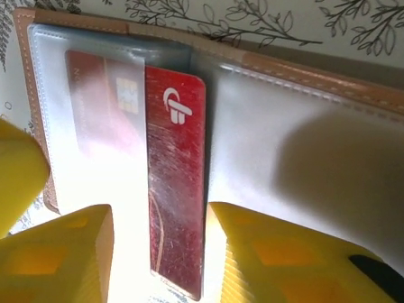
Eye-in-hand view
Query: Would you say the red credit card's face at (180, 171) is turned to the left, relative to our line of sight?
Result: yes
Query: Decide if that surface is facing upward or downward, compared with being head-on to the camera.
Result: downward
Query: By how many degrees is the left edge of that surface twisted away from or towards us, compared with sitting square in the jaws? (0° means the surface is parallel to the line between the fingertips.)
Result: away from us by 34 deg
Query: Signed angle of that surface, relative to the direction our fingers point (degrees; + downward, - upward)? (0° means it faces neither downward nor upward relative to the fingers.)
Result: 0
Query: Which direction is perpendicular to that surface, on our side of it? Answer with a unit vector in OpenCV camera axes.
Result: x=-0.46, y=0.49, z=-0.74
